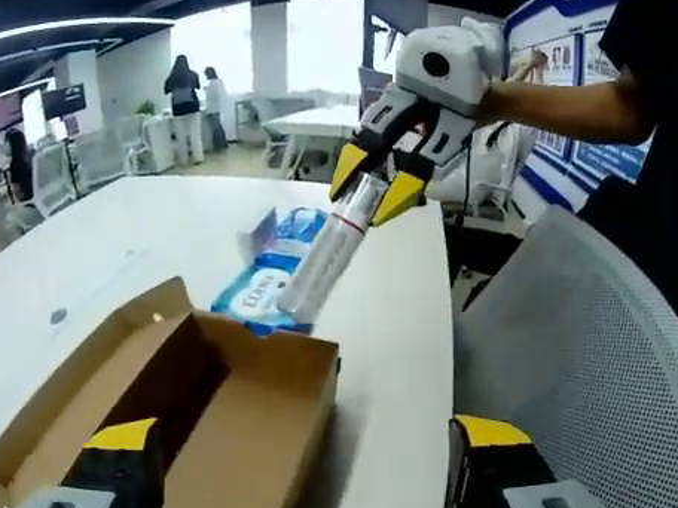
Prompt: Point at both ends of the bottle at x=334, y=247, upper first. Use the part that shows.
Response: x=377, y=176 and x=291, y=318

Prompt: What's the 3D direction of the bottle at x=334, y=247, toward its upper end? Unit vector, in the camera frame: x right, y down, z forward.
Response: x=0.51, y=-0.86, z=0.05

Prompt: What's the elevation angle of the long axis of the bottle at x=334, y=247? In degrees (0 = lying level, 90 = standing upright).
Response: 47 deg

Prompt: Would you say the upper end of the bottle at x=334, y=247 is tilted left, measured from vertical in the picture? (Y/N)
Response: N

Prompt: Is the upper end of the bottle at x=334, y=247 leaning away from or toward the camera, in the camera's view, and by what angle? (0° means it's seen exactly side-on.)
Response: away by 4 deg

